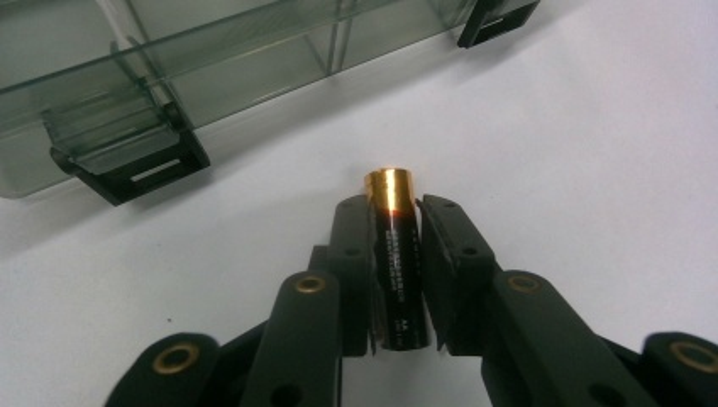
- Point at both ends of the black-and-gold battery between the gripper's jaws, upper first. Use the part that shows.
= (389, 168) and (403, 350)
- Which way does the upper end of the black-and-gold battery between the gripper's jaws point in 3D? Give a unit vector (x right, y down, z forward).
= (-0.07, -0.98, 0.16)
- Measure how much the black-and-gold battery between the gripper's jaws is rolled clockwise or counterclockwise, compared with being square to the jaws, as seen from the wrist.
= 4 degrees counterclockwise.
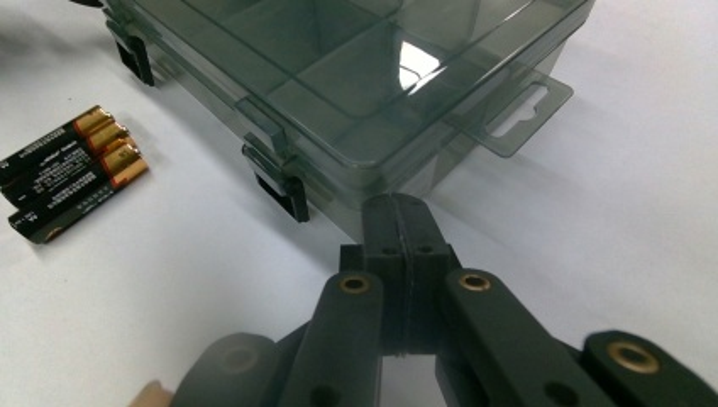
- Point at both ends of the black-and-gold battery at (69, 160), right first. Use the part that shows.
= (123, 126) and (6, 199)
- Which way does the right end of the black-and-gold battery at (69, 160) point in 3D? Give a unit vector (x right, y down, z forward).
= (0.62, -0.65, 0.43)
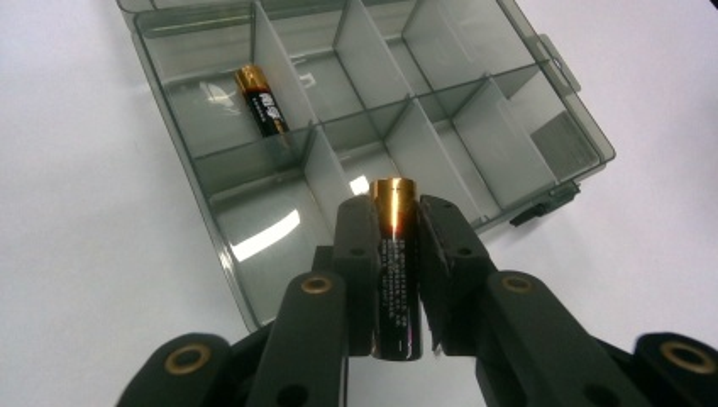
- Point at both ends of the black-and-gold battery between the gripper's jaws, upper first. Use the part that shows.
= (398, 179) and (398, 360)
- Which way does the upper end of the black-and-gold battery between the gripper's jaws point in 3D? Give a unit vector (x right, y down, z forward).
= (0.03, -0.97, 0.24)
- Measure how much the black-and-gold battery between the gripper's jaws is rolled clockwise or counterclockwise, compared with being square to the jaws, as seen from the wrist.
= 2 degrees clockwise.
